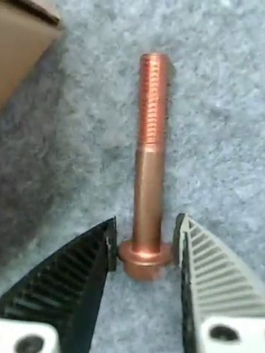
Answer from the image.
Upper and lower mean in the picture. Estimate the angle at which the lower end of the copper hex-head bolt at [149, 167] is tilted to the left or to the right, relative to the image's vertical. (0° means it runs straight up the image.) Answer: left by 3 deg
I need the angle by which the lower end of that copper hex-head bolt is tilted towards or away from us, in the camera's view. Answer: away by 13 deg
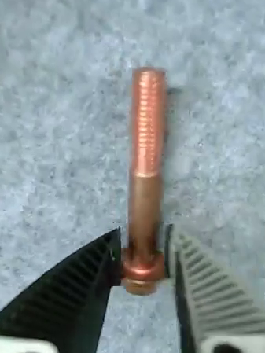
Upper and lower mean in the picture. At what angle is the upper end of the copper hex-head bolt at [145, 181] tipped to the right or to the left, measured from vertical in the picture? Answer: right by 2 deg
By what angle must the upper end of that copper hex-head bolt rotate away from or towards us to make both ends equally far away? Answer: turn it away from us by 31 deg
